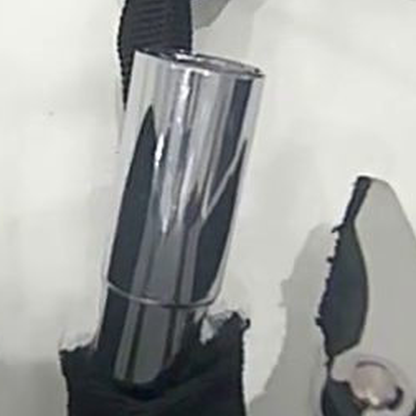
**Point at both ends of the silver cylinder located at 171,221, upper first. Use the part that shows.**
203,55 and 139,388

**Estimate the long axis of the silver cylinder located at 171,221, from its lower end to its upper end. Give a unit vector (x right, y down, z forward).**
x=0.19, y=-0.97, z=-0.17

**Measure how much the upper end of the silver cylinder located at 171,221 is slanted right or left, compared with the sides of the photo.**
right by 11°

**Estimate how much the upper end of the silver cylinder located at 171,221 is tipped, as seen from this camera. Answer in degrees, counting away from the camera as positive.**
-12

